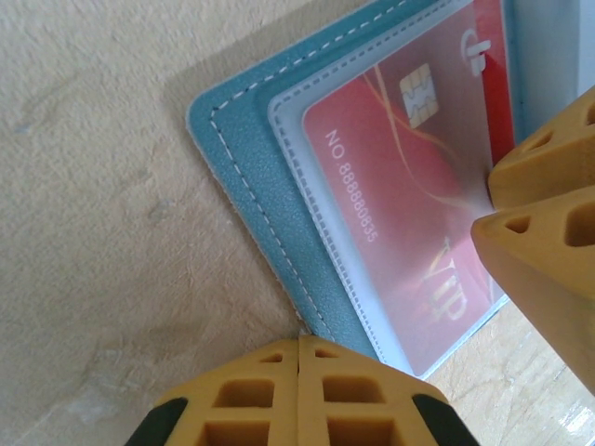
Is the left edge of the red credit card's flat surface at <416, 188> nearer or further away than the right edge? nearer
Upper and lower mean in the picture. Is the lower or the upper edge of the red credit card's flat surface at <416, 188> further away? lower
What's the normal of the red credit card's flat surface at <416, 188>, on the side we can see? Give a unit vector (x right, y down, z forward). (0.45, 0.28, -0.85)
